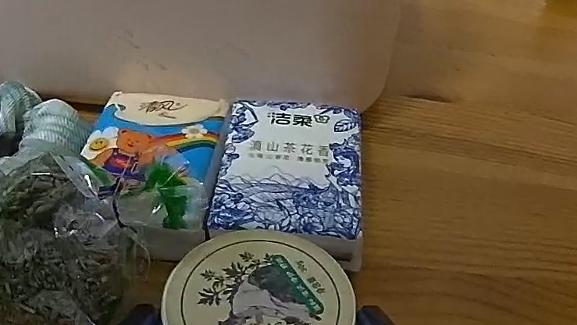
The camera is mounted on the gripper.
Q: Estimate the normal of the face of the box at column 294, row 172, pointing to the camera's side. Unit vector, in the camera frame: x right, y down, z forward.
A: [0.06, -0.73, -0.69]
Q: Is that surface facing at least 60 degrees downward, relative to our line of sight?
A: no
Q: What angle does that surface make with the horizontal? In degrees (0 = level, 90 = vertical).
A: 2 degrees
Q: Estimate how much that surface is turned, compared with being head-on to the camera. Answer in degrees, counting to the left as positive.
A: -5
